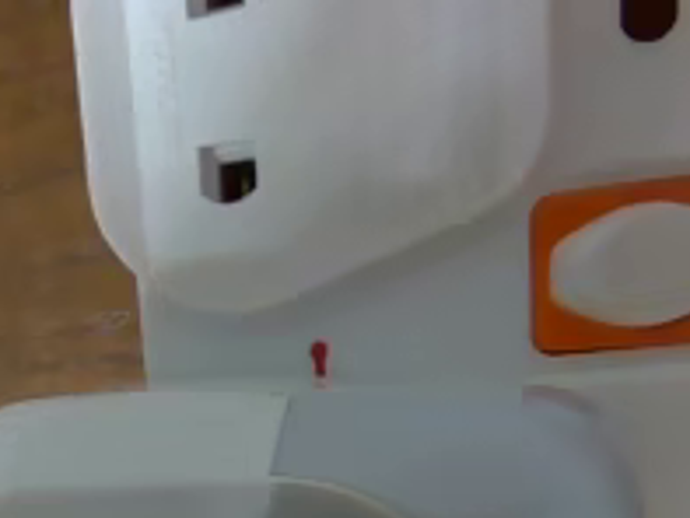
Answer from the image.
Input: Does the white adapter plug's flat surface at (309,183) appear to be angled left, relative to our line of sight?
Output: yes
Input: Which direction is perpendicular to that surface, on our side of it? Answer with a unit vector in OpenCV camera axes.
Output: [-0.26, 0.04, -0.97]
